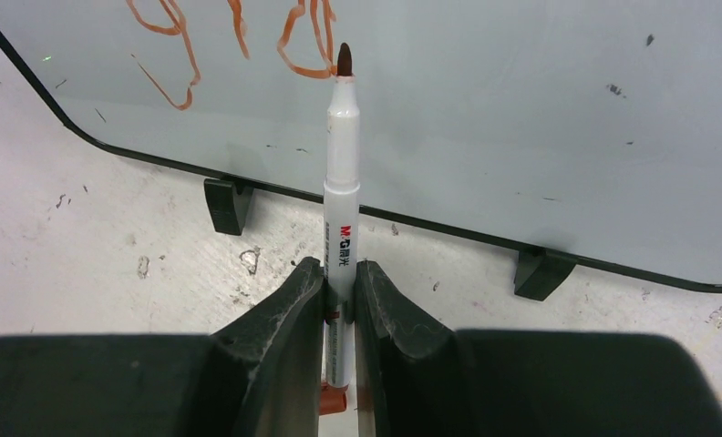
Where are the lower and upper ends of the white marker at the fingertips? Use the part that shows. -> x=339, y=387 and x=344, y=43
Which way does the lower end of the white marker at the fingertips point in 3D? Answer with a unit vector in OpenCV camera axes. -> (-0.04, 0.86, 0.51)
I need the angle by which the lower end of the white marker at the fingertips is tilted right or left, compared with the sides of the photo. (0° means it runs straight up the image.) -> 1 degree left
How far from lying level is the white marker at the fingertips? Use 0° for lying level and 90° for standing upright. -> 34 degrees
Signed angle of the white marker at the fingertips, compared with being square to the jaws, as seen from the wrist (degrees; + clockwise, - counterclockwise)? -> 1
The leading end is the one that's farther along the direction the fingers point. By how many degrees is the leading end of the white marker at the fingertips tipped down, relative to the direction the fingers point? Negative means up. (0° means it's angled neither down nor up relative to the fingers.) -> -71
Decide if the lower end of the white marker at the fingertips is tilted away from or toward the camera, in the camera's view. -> away from the camera
